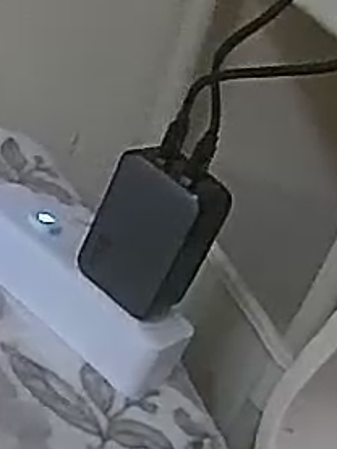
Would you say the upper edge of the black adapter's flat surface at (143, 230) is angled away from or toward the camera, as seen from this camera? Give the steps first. Normal (right, down, forward): [-0.40, 0.18, -0.90]
Result: Toward
